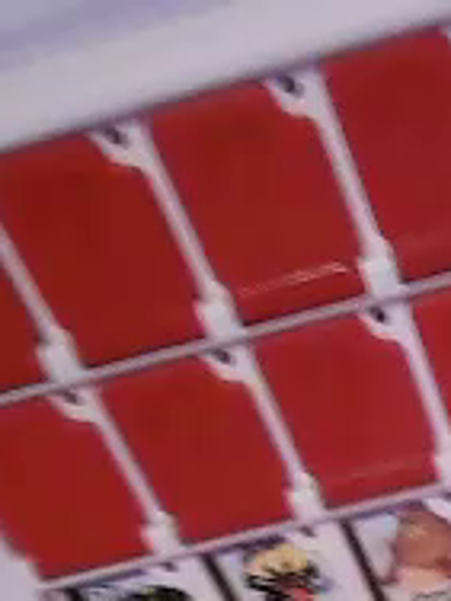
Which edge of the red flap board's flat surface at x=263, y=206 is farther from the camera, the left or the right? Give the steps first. Normal (right, down, forward): (-0.24, 0.30, -0.92)
Result: Left.
